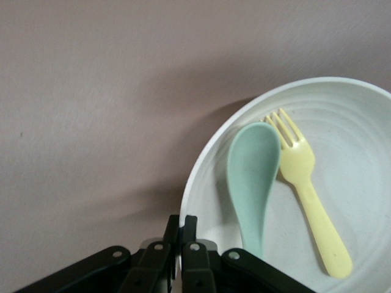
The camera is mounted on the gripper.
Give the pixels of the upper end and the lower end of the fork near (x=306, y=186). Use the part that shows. (x=278, y=109) and (x=339, y=278)
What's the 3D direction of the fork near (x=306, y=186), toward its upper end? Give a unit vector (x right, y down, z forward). (-0.42, -0.88, -0.23)
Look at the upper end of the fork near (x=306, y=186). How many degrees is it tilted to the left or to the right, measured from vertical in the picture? Left by 20 degrees
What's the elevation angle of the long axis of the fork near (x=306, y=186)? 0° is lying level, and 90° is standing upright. 2 degrees
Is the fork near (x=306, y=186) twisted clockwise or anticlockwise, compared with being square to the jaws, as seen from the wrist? Anticlockwise
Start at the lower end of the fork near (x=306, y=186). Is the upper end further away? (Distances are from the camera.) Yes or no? No
